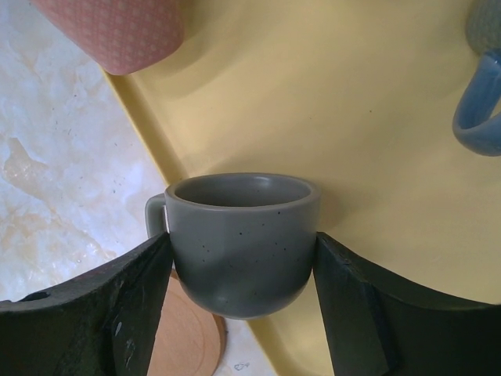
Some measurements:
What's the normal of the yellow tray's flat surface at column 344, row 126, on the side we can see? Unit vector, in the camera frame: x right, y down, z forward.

(-0.18, 0.18, -0.97)

